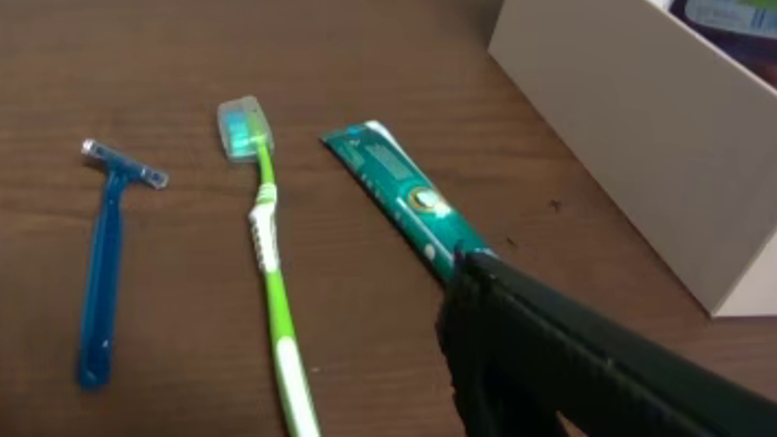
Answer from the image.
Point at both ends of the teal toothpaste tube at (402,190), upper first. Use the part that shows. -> (341,120) and (469,267)
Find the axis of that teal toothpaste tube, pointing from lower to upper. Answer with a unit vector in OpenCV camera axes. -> x=-0.47, y=-0.64, z=0.61
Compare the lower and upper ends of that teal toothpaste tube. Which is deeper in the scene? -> upper
